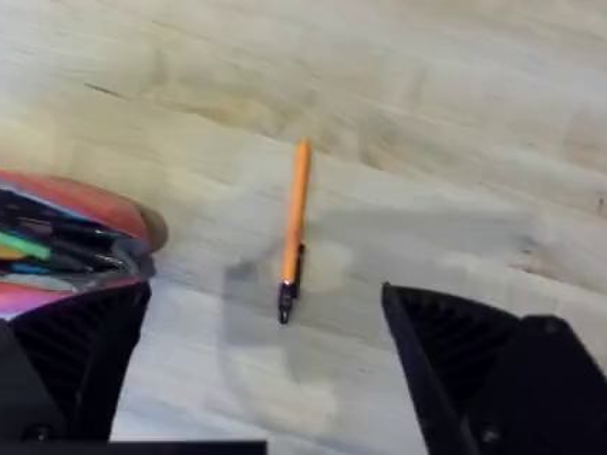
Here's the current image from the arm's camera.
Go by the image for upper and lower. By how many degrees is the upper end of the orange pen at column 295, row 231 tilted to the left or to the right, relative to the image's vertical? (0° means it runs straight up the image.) 6 degrees right
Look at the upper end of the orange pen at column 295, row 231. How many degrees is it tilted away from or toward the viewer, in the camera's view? 4 degrees away
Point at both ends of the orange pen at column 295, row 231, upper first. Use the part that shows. column 304, row 138 and column 285, row 323
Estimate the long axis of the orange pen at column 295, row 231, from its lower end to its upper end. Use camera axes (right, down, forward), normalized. [0.10, -0.99, 0.07]
